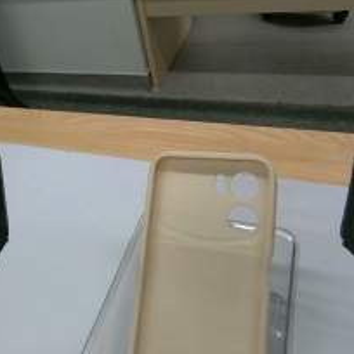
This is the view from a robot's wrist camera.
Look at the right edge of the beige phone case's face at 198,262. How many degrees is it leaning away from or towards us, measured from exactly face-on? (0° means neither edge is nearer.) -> 9 degrees towards us
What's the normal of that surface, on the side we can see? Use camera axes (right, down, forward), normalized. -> [-0.21, -0.21, -0.96]
